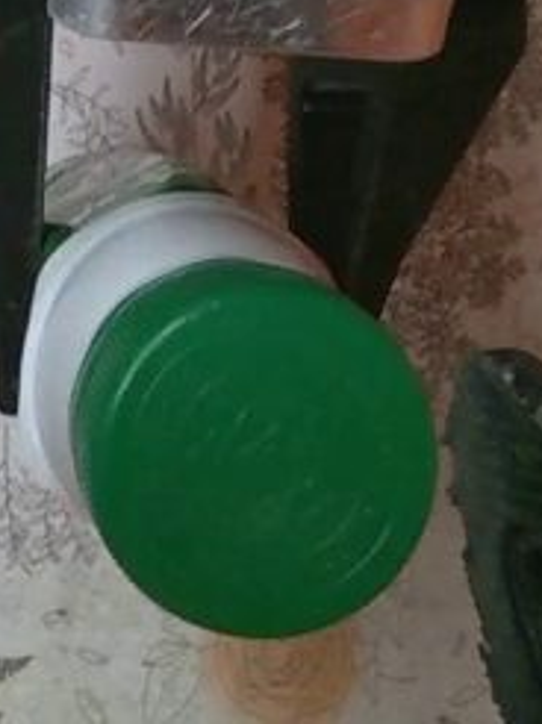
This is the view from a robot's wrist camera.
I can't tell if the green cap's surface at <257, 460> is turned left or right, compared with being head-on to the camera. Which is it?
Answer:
right
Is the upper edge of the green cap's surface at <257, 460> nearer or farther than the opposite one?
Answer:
nearer
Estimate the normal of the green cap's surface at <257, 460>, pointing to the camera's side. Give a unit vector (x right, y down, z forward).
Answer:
x=0.21, y=0.22, z=-0.95
